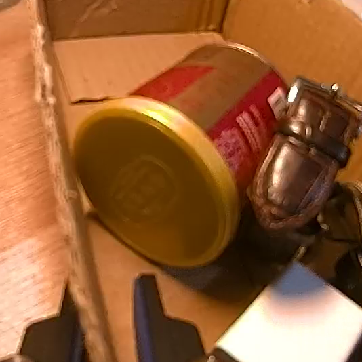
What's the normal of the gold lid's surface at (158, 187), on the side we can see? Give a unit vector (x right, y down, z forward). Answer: (-0.47, 0.53, -0.71)
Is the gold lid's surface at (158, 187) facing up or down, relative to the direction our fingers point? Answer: Down.
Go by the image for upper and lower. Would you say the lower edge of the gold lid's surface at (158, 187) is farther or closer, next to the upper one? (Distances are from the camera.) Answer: Farther.
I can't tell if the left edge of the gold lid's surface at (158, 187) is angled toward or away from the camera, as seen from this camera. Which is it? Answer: Away.
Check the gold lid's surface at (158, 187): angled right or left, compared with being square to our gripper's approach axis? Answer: Left.
